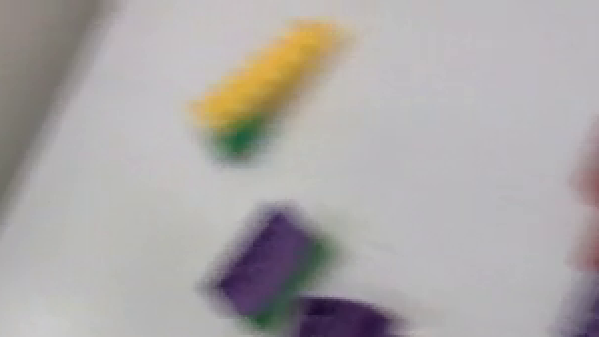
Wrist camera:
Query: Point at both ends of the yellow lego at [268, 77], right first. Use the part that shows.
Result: [336, 23] and [204, 128]
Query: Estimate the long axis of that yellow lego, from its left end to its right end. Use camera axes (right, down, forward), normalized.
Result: [0.80, -0.58, 0.17]
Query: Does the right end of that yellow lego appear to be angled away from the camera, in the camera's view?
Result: yes
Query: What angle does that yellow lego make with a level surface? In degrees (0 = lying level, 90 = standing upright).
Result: 16°
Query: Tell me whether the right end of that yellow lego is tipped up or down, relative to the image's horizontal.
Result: up
